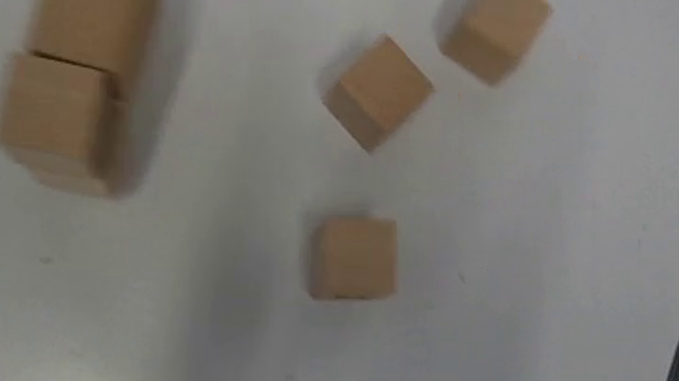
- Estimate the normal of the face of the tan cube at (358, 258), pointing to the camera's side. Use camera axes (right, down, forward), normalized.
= [0.18, -0.23, -0.96]
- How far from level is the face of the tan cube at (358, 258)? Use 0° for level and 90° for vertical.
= 1 degree
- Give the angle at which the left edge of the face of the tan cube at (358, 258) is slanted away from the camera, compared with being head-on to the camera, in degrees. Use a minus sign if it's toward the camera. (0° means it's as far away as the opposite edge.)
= -12
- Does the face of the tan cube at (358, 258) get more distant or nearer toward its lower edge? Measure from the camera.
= nearer
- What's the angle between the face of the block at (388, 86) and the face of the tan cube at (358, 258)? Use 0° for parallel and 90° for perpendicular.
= 1 degree
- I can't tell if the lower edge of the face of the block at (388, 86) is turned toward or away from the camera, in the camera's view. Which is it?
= toward
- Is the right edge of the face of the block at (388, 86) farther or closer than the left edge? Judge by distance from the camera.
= farther
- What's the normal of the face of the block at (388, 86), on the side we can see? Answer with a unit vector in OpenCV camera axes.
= [0.18, -0.22, -0.96]
